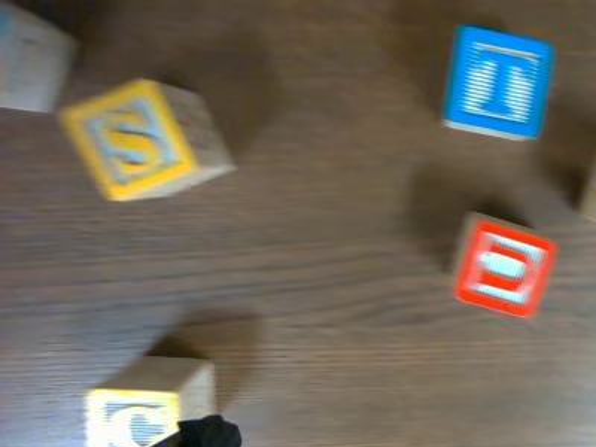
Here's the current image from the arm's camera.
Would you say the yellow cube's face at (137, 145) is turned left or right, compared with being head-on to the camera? Left
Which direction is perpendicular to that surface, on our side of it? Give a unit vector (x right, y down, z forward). x=-0.26, y=0.15, z=-0.95
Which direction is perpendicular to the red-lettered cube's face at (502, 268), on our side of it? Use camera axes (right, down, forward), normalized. x=-0.26, y=0.15, z=-0.95
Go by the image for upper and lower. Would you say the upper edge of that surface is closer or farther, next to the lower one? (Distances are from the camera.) Closer
